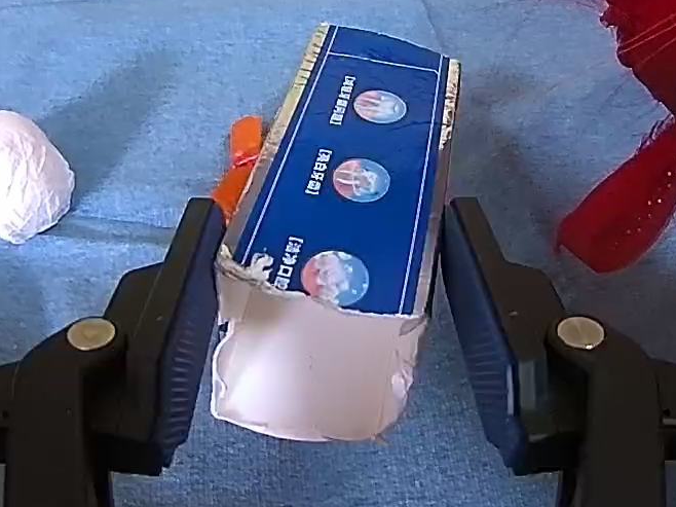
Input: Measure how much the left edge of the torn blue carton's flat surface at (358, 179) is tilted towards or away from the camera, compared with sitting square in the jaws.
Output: 3 degrees towards
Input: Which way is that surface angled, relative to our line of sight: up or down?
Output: up
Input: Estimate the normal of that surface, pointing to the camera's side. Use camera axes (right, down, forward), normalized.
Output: (0.08, -0.58, -0.81)
